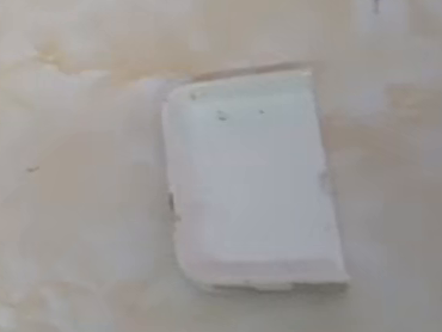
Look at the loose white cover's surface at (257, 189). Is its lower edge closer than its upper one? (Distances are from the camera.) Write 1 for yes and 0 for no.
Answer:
1
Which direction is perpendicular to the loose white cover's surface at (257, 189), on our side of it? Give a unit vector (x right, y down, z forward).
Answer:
x=-0.04, y=-0.43, z=-0.90
